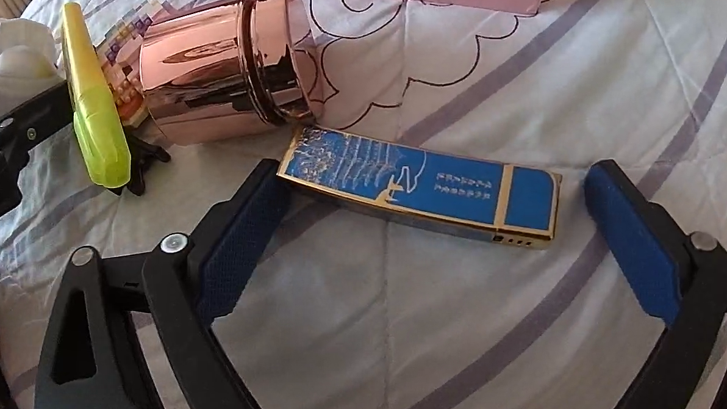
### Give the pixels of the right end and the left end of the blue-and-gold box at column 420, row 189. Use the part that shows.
column 557, row 218 and column 285, row 147

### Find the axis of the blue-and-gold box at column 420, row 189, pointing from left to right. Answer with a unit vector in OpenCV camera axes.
(0.91, 0.29, -0.29)

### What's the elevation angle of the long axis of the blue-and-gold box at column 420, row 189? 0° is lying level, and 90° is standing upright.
1°.

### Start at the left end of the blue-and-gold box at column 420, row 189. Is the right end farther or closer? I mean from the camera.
Closer.

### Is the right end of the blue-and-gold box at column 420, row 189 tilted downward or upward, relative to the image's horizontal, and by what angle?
15° down.

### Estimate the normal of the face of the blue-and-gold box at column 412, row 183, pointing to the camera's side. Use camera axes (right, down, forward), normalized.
(-0.21, -0.31, -0.93)

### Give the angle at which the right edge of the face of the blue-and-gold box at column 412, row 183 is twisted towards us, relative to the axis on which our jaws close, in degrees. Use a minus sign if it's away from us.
3

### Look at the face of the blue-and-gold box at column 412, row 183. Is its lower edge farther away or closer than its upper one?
Closer.

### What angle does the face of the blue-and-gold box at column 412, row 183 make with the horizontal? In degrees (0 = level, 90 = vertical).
3°.

